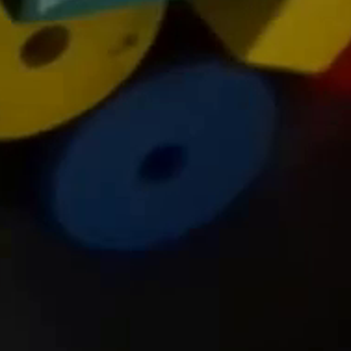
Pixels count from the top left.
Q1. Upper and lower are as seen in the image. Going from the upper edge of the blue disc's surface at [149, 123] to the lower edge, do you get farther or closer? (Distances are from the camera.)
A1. farther

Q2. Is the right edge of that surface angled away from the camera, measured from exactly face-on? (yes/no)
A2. yes

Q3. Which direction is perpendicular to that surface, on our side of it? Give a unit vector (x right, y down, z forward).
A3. x=0.38, y=0.62, z=-0.68

